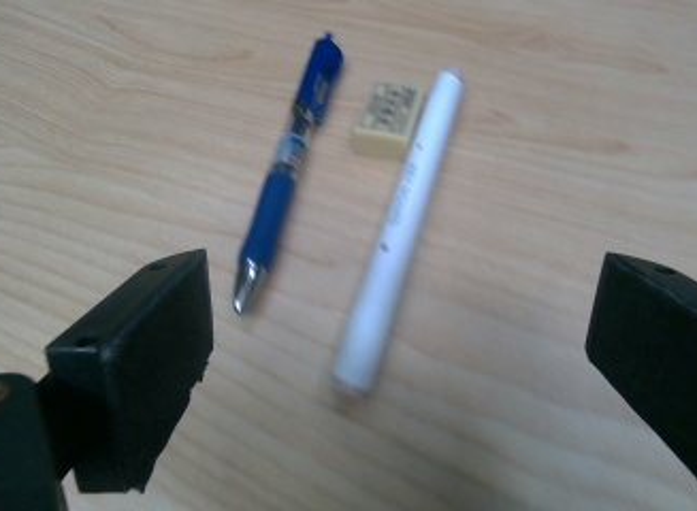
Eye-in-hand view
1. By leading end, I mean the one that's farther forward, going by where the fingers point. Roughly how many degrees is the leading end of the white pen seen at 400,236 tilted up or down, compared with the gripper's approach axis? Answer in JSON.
{"direction": "up", "degrees": 41}
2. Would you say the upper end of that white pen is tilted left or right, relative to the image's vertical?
Right.
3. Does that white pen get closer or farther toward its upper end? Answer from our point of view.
Farther.
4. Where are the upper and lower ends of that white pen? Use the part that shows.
454,72 and 347,392
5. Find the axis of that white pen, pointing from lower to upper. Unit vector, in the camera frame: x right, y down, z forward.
(0.32, -0.81, 0.49)
